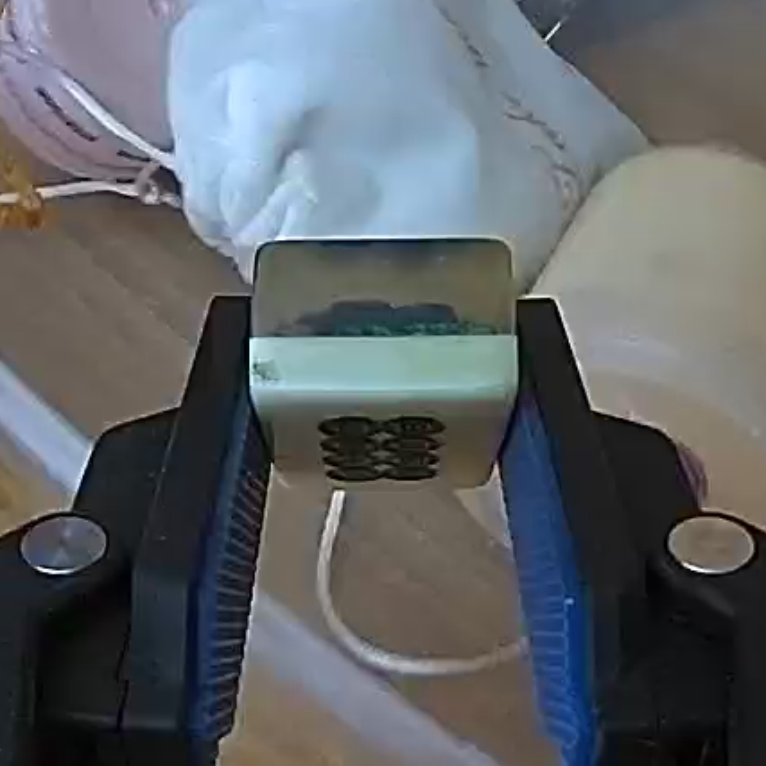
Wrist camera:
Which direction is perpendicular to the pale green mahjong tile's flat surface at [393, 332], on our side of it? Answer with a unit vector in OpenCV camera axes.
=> (-0.01, -0.45, -0.89)
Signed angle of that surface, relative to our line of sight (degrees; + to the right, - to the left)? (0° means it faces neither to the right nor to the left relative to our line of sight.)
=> 0
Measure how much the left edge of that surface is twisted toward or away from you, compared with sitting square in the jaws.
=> Away from me by 1°
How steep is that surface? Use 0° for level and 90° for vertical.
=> 5°
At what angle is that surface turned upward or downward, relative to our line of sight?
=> Upward by 29°
